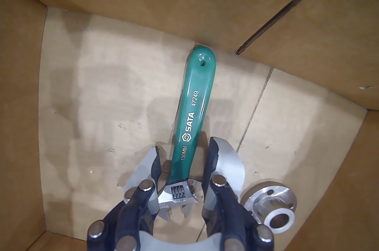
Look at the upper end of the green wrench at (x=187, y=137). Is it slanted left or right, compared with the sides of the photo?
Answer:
right
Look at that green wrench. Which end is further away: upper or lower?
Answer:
lower
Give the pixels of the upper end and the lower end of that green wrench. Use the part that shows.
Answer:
(x=203, y=46) and (x=171, y=221)
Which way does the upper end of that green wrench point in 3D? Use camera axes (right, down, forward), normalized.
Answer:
[0.18, -0.97, -0.16]
